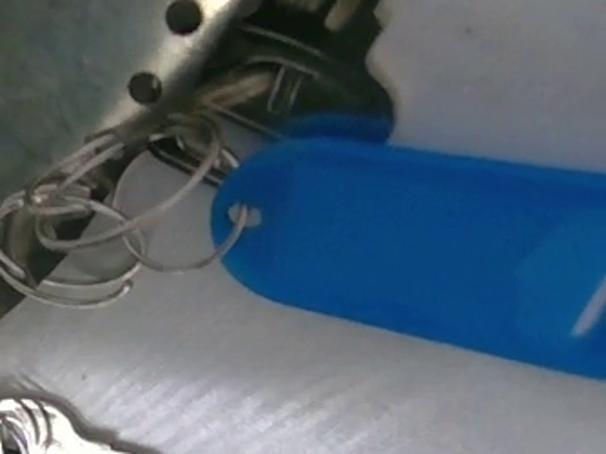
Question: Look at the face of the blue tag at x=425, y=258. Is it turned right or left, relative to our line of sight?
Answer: Left

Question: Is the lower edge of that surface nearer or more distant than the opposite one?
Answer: More distant

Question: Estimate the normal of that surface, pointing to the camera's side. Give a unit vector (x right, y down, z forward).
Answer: (-0.21, 0.46, -0.86)

